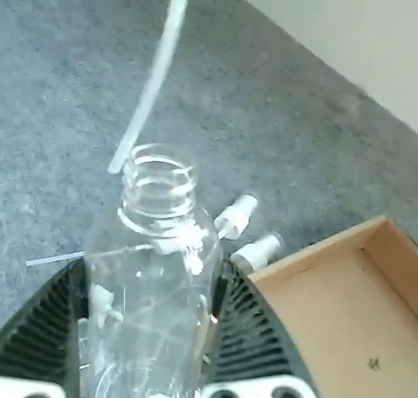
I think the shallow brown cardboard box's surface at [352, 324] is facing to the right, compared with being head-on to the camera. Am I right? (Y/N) Y
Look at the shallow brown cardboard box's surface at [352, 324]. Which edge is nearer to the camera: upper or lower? the lower edge
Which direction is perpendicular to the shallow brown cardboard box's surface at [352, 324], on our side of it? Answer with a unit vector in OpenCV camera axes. [0.24, -0.54, -0.81]
